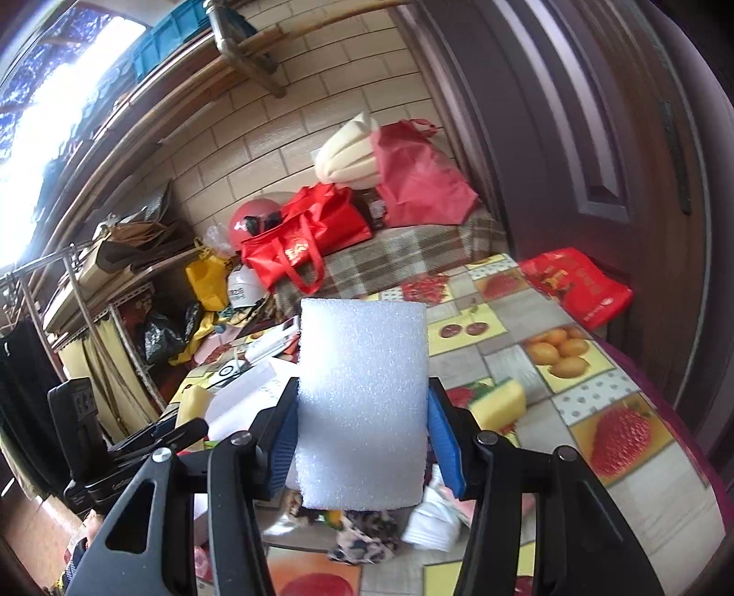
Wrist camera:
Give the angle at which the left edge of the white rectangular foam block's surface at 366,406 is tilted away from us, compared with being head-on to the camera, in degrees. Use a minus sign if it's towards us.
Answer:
-2
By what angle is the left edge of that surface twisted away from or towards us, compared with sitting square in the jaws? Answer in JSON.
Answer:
{"direction": "towards", "degrees": 2}
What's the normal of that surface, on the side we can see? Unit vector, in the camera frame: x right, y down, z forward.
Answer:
[0.05, -0.31, -0.95]
